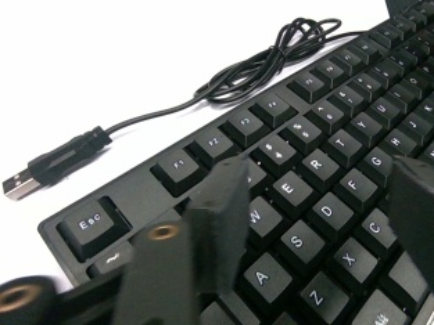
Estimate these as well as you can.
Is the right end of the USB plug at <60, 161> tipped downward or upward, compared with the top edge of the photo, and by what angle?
Upward by 32°.
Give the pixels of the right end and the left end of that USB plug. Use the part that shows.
<106, 133> and <5, 195>
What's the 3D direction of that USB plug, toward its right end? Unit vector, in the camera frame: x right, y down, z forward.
x=0.76, y=-0.61, z=0.22
